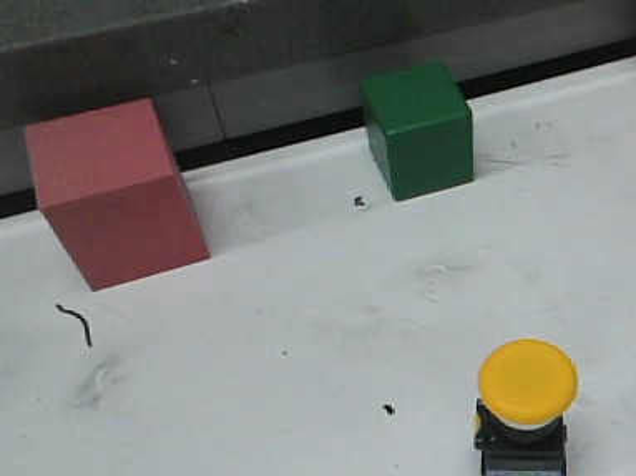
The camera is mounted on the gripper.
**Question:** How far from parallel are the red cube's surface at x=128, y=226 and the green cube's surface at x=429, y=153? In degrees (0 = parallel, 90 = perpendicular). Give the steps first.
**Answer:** Normal (right, down, forward): x=0.26, y=0.69, z=-0.67
Other normal: x=0.21, y=0.68, z=-0.70
Result: 4 degrees.

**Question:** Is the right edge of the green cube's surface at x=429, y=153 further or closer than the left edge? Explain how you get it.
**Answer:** Normal (right, down, forward): x=0.21, y=0.68, z=-0.70
Result: Further.

